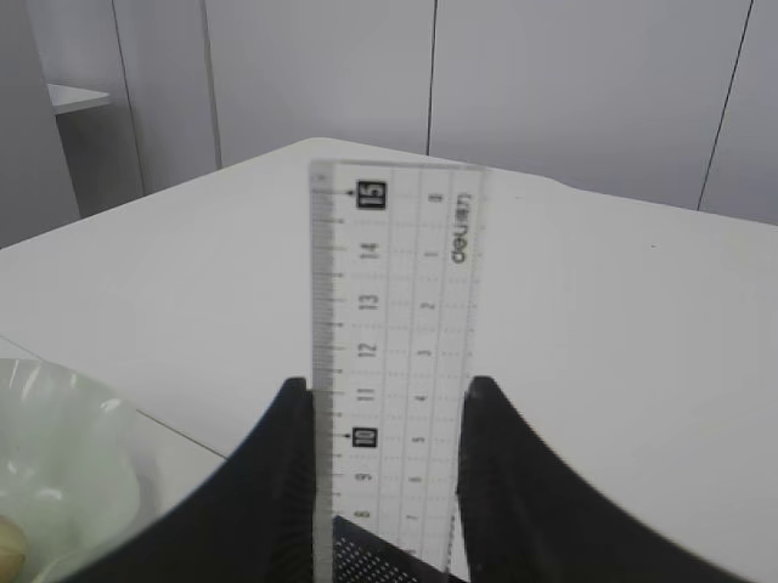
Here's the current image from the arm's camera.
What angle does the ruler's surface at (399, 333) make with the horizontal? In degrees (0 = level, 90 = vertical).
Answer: 89 deg
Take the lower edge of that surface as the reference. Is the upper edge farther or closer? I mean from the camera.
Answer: closer
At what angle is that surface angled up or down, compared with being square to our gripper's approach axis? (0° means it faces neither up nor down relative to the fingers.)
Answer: 4 deg down
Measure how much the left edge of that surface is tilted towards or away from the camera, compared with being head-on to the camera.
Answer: 0 deg
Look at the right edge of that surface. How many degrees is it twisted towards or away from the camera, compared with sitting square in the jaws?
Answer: 2 deg towards the camera
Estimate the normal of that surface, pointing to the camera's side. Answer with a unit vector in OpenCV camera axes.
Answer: (-0.02, 0.51, -0.86)
